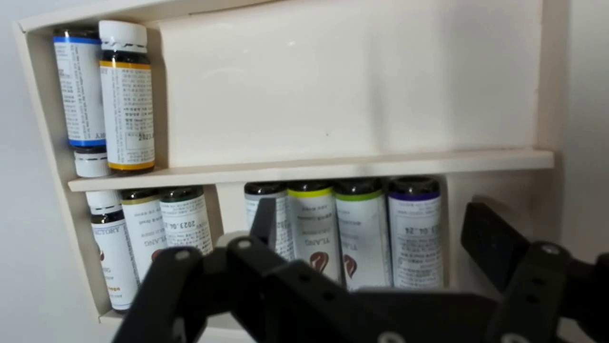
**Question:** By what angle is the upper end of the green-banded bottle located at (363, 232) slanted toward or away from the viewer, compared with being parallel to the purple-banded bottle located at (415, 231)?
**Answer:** 0 deg

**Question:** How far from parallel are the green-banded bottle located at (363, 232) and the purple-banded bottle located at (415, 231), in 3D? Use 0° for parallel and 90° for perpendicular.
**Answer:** 2 deg

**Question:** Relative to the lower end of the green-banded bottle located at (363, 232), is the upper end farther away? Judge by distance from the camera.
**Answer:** No

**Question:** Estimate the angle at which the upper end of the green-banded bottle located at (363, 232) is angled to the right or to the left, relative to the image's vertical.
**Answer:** Left by 7 deg

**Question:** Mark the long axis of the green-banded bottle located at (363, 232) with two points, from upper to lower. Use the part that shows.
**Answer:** (357, 179) and (370, 288)

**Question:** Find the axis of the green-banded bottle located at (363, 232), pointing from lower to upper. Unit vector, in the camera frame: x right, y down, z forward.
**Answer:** x=-0.14, y=-0.98, z=-0.16

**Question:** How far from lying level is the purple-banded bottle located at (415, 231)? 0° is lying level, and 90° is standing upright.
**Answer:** 2 deg

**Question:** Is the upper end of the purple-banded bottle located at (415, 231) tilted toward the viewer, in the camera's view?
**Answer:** Yes

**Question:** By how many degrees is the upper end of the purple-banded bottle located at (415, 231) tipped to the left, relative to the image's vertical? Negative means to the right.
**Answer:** 3

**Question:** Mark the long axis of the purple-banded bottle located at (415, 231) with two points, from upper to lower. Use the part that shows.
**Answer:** (412, 176) and (418, 289)

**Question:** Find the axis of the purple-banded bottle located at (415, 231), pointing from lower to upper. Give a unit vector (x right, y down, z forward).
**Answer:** x=-0.10, y=-0.98, z=-0.16

